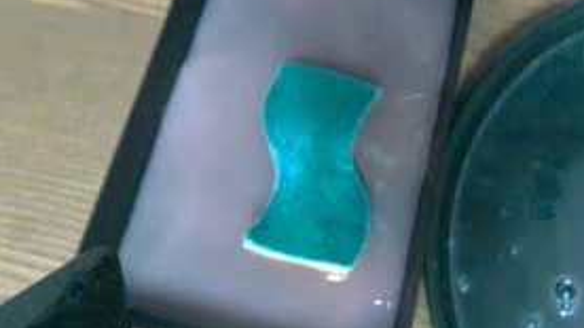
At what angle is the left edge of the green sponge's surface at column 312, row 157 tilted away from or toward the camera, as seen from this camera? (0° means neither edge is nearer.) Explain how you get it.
Normal (right, down, forward): (-0.12, -0.17, -0.98)
Result: Away by 5 degrees.
